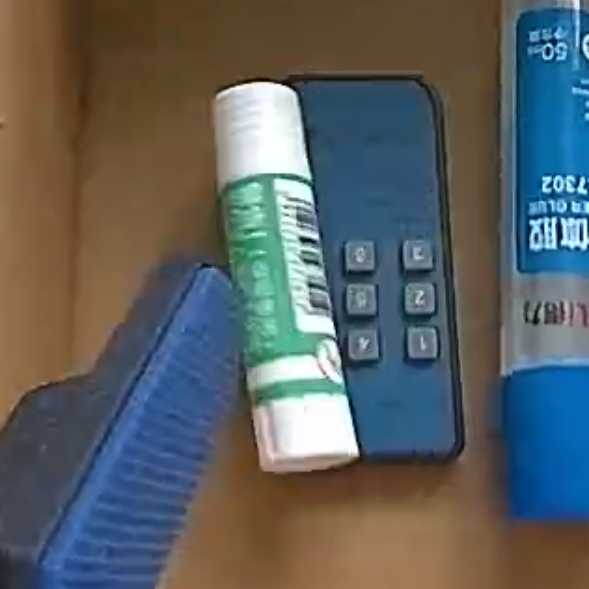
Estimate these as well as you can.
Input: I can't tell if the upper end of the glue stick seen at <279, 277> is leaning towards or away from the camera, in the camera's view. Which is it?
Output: Away.
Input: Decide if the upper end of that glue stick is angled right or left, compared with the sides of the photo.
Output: Left.
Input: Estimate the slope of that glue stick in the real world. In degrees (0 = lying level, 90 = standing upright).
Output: 7°.
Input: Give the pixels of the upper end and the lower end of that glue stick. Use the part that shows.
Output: <251, 82> and <313, 469>
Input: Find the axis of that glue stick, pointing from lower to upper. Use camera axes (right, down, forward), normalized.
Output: (-0.14, -0.91, 0.39)
